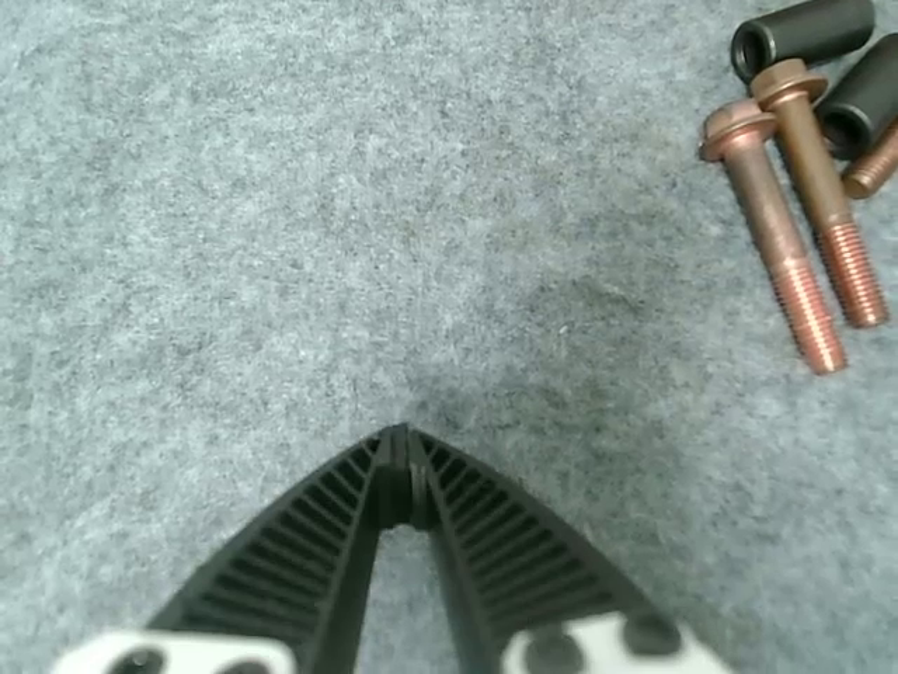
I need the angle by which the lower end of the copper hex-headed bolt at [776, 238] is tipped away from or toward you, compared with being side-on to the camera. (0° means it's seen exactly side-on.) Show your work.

Ends: lower [831, 372]; upper [723, 107]
Axis, upper to lower (right, down, forward): (0.25, 0.94, -0.23)
Result: Toward by 13 degrees.

